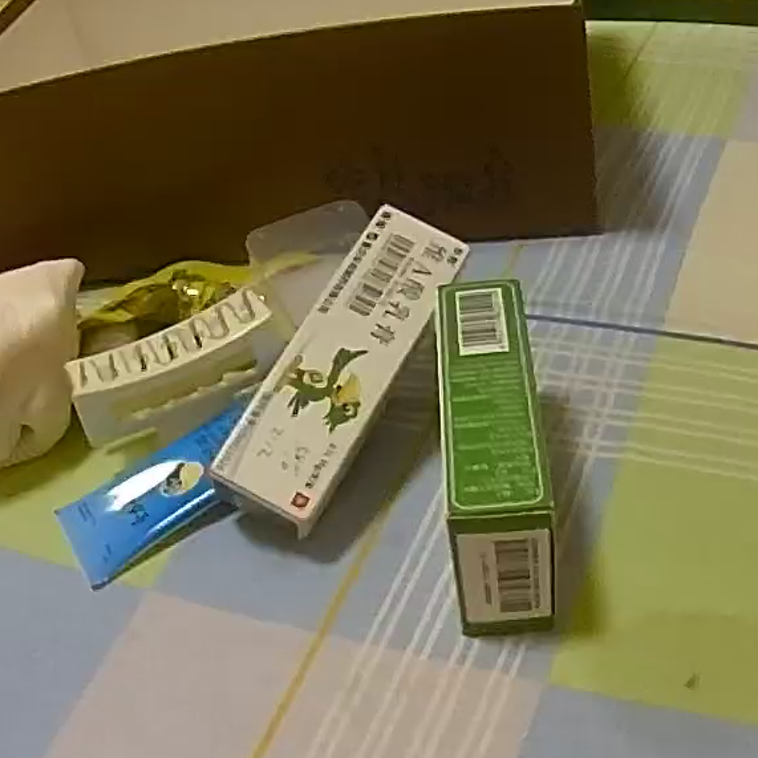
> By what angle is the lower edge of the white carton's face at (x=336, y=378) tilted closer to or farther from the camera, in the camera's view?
24 degrees closer
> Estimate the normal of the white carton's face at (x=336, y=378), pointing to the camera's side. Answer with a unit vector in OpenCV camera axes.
(0.06, -0.41, -0.91)
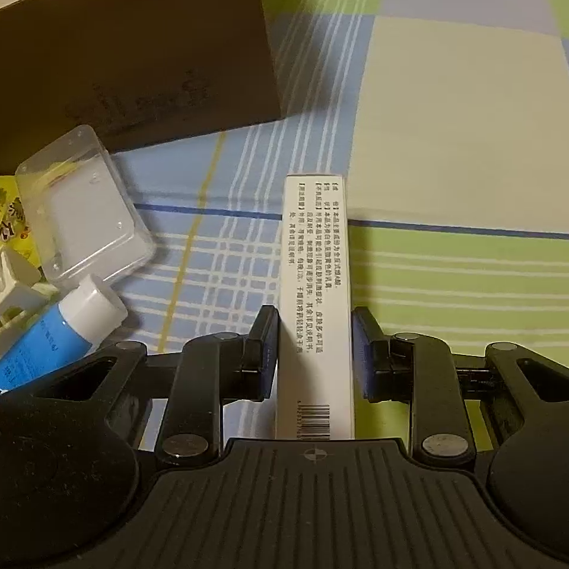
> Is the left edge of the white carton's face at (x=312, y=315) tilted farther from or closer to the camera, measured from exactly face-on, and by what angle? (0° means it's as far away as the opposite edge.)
2 degrees farther
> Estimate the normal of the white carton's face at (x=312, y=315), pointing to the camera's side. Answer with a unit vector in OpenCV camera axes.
(-0.09, -0.41, -0.91)
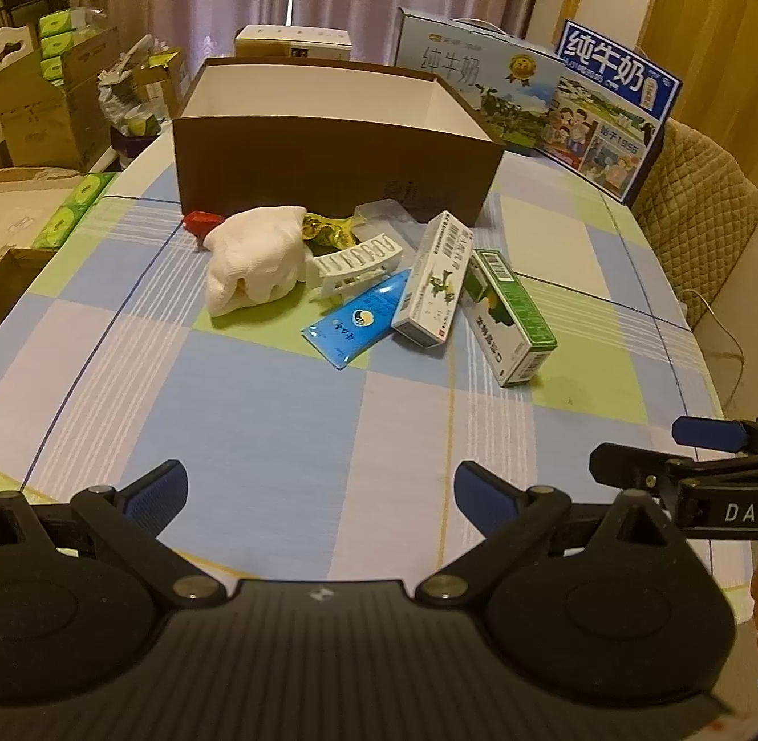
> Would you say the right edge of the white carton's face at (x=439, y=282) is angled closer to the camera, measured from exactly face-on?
no
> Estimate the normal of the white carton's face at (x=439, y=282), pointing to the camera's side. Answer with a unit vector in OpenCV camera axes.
(0.50, -0.18, -0.85)
